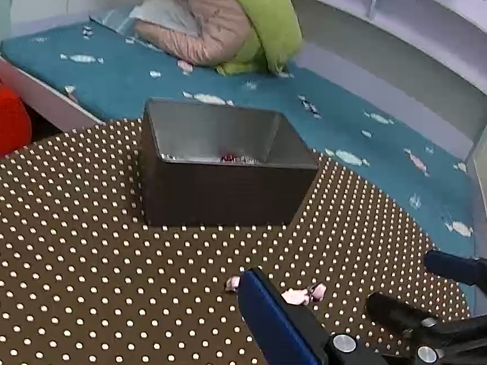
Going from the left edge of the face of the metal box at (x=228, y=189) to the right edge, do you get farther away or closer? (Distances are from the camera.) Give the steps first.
Normal (right, down, forward): (0.31, 0.66, -0.69)
Result: Farther away
